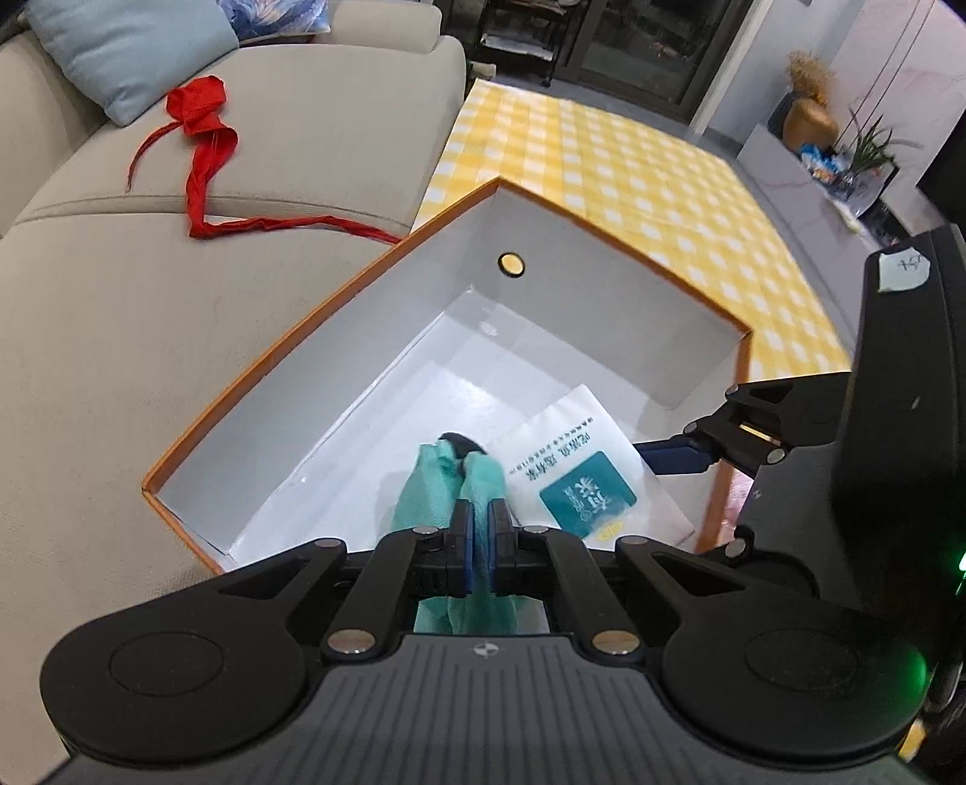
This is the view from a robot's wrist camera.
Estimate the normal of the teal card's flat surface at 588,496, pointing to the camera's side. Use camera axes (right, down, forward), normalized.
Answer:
[-0.27, -0.42, -0.87]
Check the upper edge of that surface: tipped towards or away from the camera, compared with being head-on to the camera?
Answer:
away from the camera
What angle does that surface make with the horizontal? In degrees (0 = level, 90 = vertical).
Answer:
30 deg
